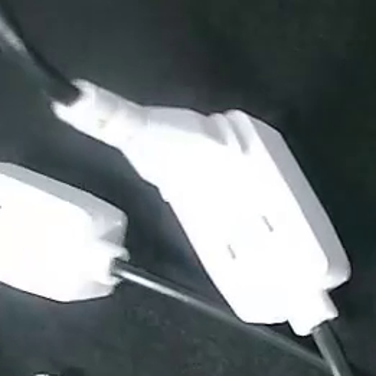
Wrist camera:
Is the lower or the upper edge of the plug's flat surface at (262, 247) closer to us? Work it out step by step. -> Normal (right, down, forward): (-0.36, 0.07, -0.93)
Result: the upper edge
